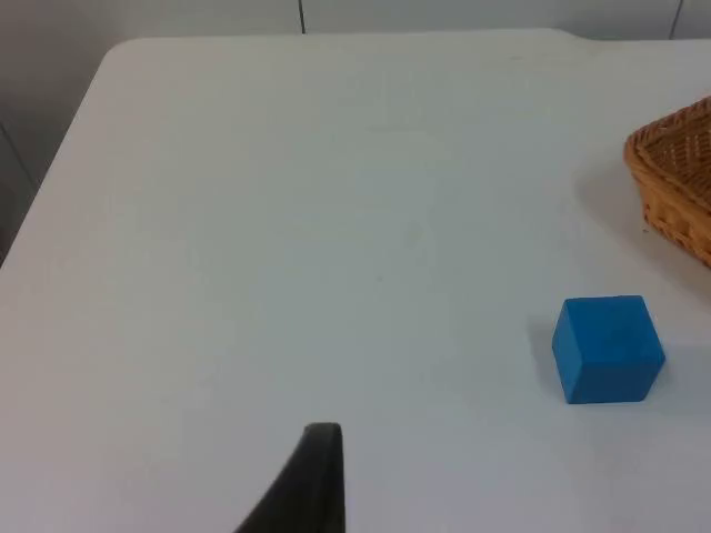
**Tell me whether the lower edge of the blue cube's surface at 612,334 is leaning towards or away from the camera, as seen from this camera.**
towards

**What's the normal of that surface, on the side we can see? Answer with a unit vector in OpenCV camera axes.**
(-0.07, -0.67, -0.74)

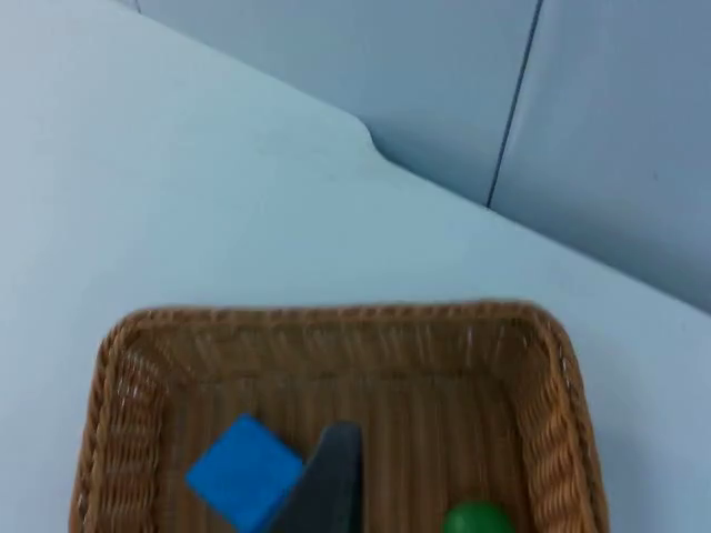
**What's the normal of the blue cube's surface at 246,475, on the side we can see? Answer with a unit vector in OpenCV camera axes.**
(-0.01, -0.50, -0.86)

